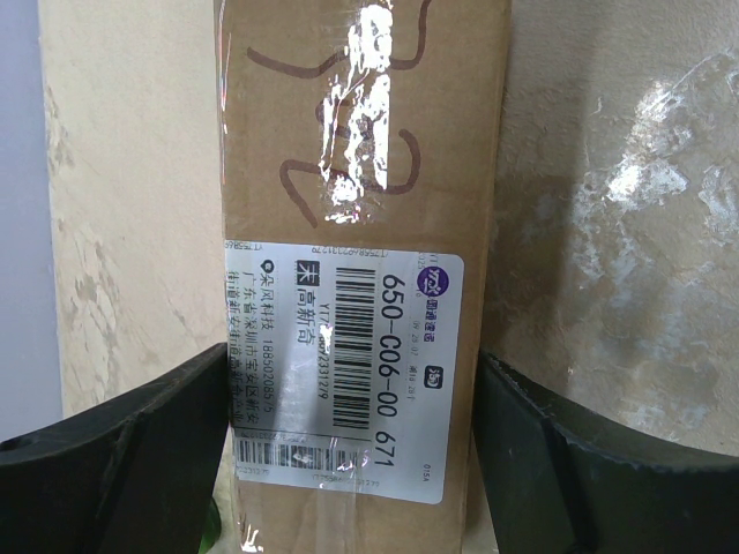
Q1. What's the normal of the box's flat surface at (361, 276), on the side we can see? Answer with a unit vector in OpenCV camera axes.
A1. (-0.11, 0.18, -0.98)

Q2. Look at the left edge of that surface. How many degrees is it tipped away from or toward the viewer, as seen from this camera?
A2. 8° away from the viewer

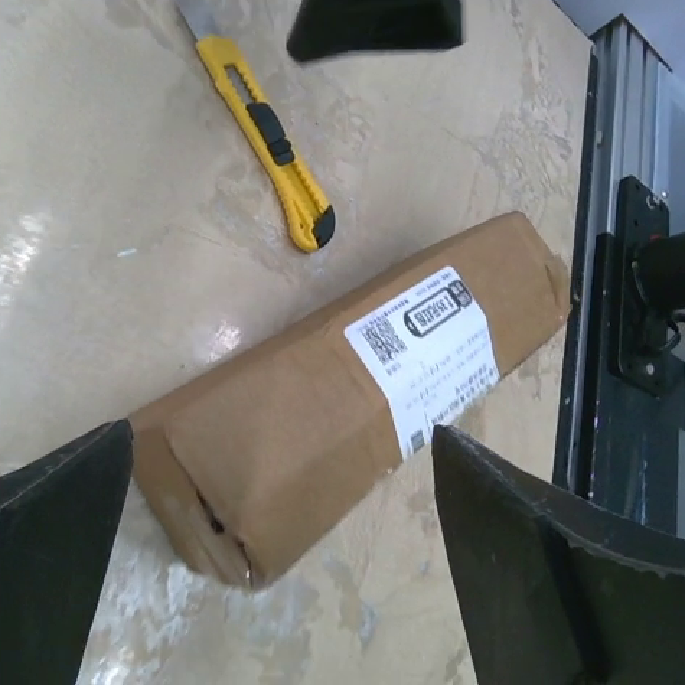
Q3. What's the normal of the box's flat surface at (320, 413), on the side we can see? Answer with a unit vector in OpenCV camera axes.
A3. (0.54, -0.20, -0.82)

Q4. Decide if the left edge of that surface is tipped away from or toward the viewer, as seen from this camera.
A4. toward the viewer

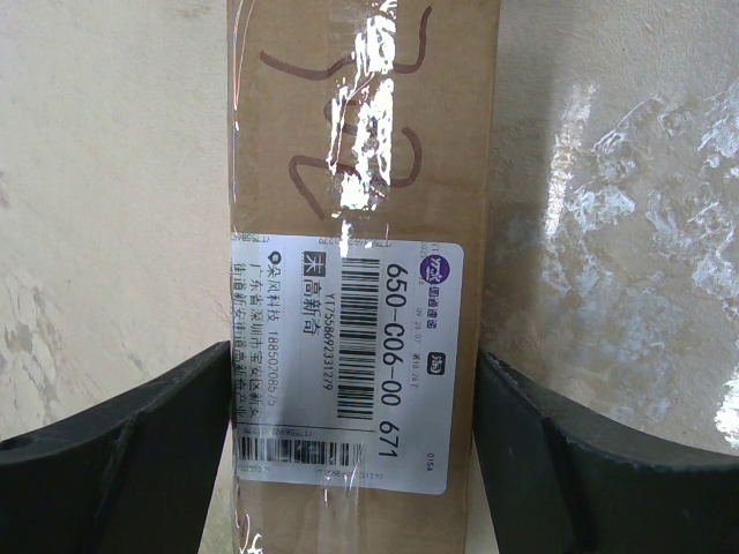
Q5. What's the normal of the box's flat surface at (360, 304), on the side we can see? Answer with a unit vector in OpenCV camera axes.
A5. (-0.09, 0.08, -0.99)

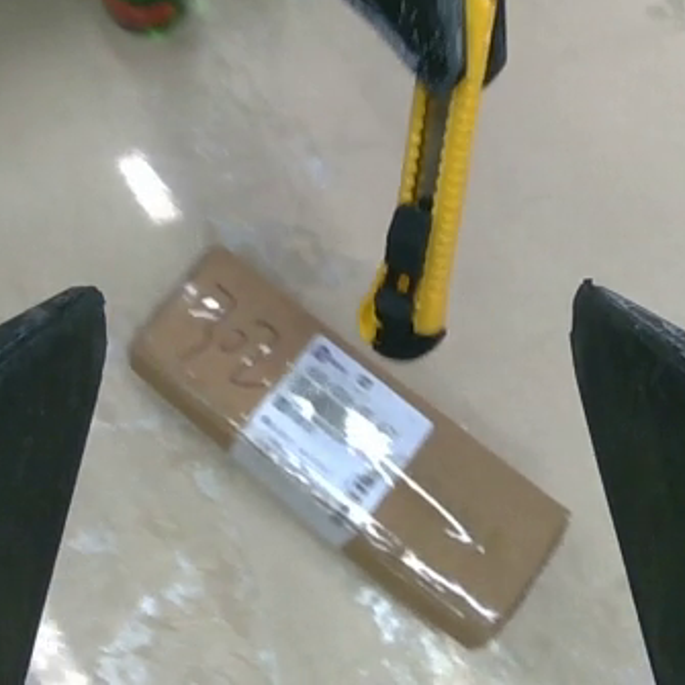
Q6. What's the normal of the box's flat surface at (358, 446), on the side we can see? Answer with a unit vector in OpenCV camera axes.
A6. (0.10, -0.23, -0.97)

